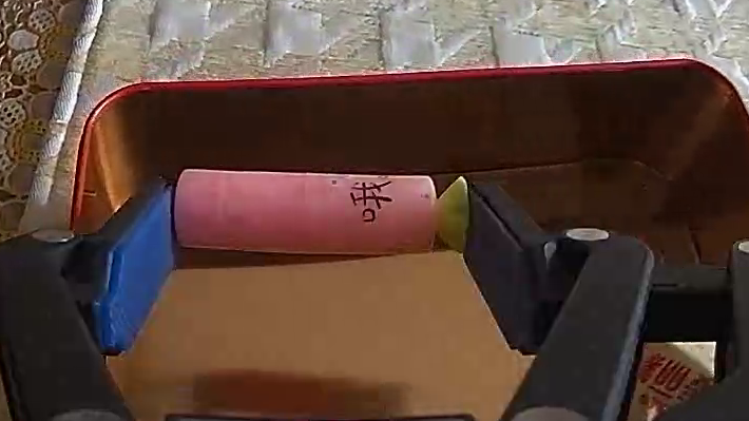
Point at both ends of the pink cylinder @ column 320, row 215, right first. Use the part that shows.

column 467, row 222 and column 174, row 204

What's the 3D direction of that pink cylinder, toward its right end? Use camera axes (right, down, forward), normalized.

[1.00, 0.05, 0.08]

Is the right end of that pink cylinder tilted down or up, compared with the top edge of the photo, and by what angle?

down by 4°

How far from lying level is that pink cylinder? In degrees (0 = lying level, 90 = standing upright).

0°

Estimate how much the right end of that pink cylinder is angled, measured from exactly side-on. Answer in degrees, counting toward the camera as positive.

-1

